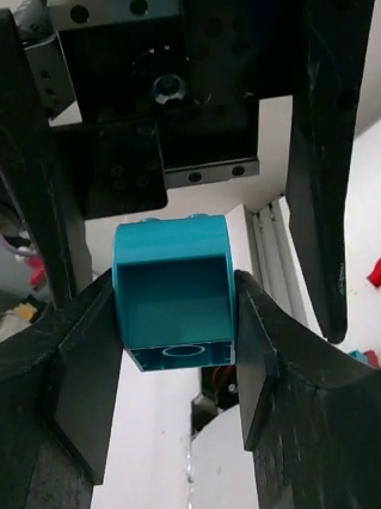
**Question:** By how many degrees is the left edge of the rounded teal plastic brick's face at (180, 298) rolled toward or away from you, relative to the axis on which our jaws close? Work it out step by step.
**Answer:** Normal (right, down, forward): (-0.04, -0.04, -1.00)
Line between the fingertips: (1.00, 0.00, -0.02)
Result: 1 degree away from me

